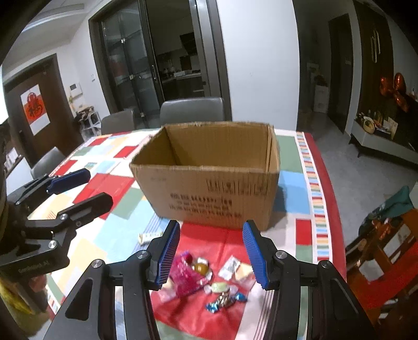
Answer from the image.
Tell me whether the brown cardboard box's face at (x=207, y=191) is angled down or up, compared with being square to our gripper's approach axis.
down
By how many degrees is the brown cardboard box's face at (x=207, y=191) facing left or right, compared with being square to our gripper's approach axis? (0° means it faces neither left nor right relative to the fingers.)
left by 16 degrees
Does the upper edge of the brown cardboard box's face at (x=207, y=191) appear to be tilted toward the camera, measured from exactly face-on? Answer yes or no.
yes
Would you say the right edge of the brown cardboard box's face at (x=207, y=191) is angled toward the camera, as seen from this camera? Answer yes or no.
yes
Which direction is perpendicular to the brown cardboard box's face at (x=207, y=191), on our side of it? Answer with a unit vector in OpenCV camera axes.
(-0.25, 0.65, -0.72)
